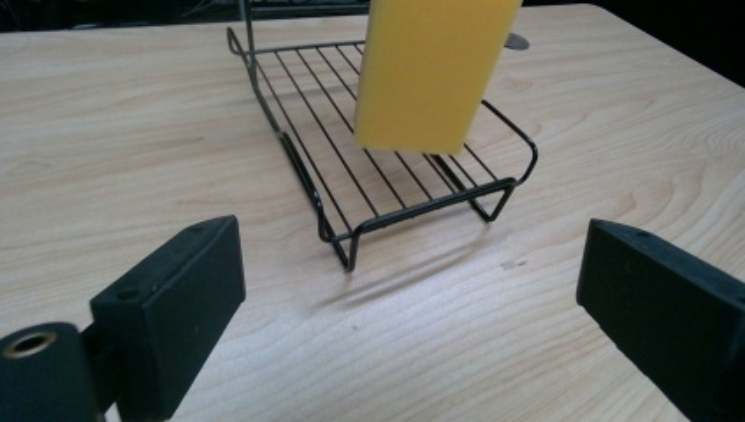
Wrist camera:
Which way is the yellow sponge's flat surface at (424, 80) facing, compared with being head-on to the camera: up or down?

down

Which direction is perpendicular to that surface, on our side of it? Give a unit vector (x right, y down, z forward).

(0.04, 0.72, -0.69)

